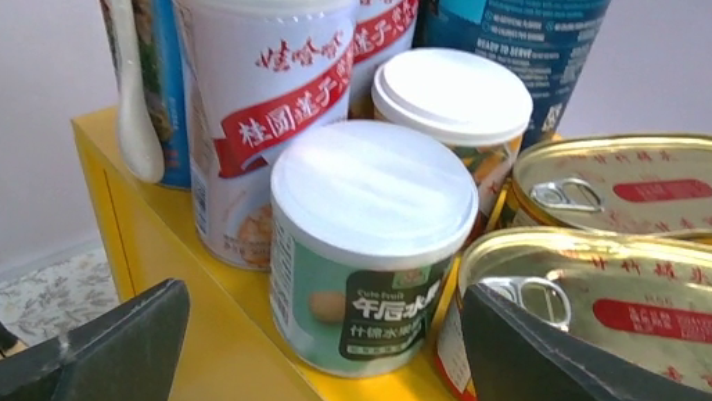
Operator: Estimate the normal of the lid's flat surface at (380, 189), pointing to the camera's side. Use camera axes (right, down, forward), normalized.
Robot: x=0.12, y=-0.72, z=-0.68
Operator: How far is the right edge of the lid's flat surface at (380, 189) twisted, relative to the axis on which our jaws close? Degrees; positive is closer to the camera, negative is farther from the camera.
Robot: -5
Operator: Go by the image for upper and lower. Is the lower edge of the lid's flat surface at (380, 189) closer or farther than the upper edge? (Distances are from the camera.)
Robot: Closer.
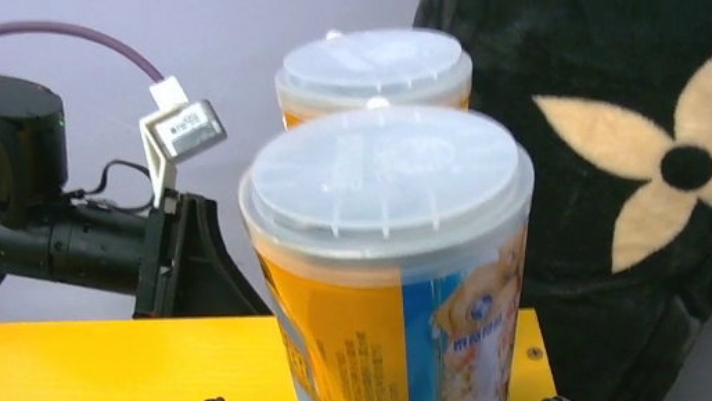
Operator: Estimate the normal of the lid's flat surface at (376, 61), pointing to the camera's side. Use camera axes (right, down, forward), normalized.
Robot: x=-0.12, y=-0.84, z=-0.52
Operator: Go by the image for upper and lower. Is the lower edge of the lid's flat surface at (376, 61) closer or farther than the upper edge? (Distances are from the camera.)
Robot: Closer.
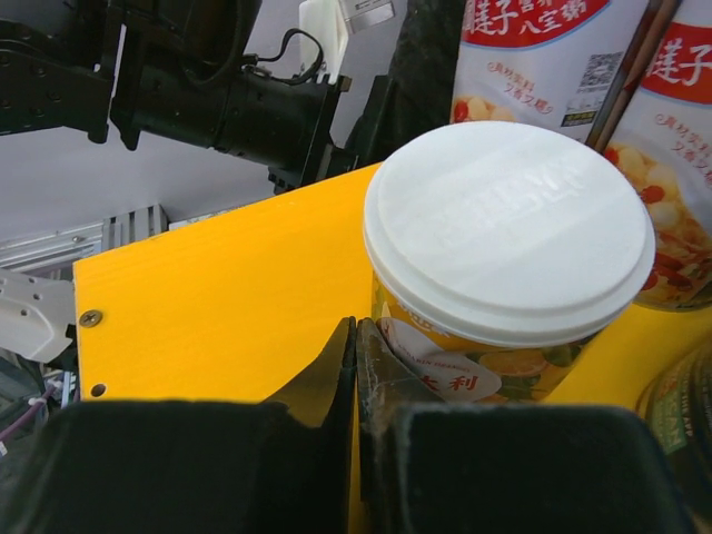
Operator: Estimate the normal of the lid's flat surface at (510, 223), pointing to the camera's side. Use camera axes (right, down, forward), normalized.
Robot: x=-0.06, y=-0.58, z=-0.81
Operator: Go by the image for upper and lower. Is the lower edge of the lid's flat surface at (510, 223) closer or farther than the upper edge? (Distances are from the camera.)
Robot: Closer.
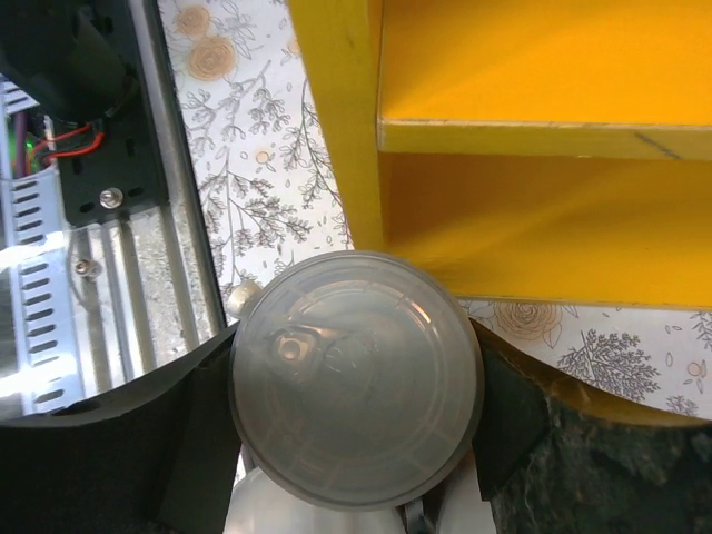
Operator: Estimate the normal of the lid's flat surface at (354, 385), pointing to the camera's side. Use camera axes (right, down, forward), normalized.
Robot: x=-0.08, y=-0.25, z=-0.97
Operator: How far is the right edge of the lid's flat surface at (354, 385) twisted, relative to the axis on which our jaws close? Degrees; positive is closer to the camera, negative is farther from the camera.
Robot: 4
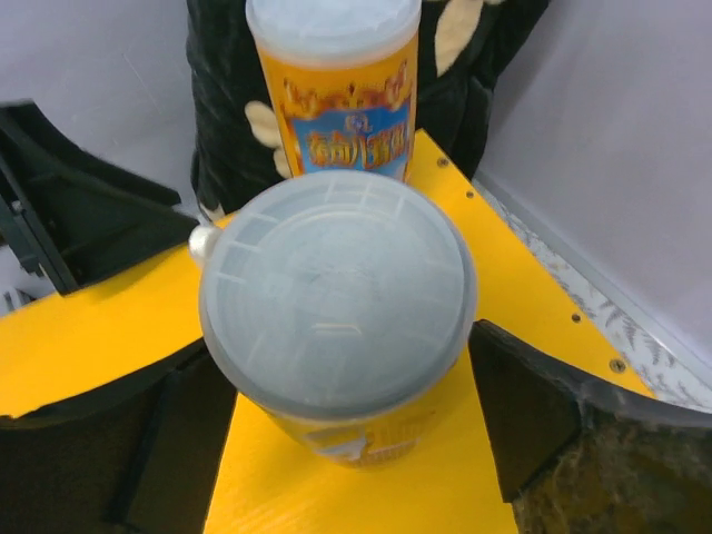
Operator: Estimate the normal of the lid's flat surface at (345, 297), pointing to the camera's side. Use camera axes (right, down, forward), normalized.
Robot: x=-0.04, y=-0.36, z=-0.93
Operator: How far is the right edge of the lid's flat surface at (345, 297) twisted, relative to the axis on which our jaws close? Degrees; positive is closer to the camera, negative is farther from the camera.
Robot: 1
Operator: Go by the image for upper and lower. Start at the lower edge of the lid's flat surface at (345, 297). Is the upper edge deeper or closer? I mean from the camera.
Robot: Deeper.
